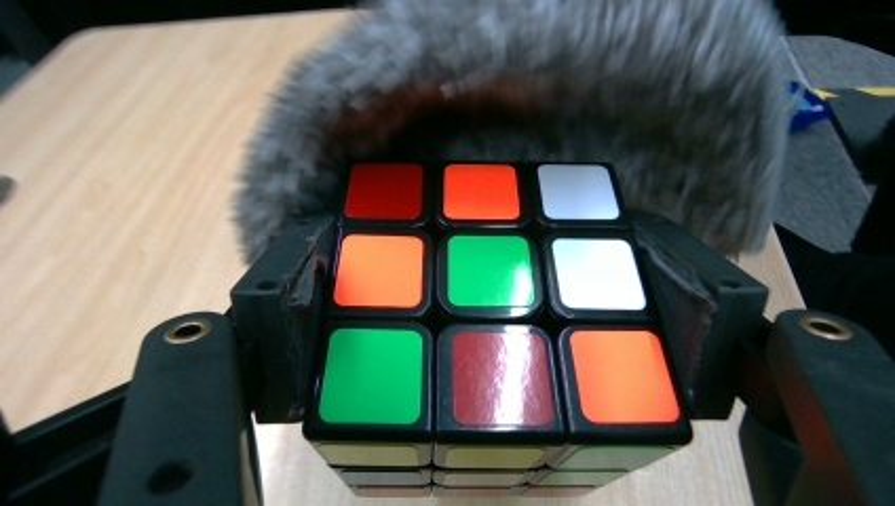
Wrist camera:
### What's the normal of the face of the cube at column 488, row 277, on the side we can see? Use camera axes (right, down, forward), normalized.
[-0.02, -0.57, -0.82]

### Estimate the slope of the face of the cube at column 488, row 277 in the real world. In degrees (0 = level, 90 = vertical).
7°.

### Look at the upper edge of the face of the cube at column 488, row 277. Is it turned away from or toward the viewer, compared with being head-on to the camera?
Away.

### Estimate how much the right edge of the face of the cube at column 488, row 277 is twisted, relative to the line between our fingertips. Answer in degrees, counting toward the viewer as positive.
1

